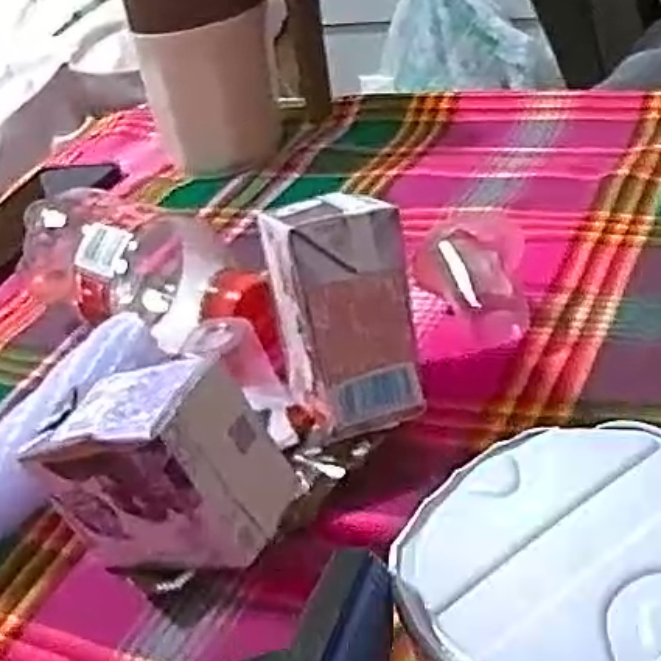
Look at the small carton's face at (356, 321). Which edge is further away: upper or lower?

Lower

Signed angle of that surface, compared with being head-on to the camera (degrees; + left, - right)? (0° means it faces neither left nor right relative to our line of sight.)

-12

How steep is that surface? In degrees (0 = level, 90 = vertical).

72°

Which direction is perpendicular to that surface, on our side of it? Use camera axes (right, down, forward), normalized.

[0.19, 0.19, -0.96]

